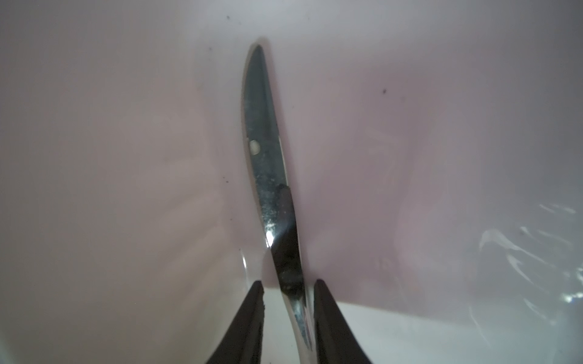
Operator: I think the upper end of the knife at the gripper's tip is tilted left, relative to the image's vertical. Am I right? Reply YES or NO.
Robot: YES
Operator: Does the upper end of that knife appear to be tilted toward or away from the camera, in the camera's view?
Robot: Toward the camera.
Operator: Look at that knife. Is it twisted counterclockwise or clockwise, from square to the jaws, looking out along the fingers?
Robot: Counterclockwise.
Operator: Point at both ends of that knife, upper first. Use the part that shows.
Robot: (246, 46) and (307, 362)
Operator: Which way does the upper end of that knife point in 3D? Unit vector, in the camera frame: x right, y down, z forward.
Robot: x=-0.17, y=-0.95, z=-0.25
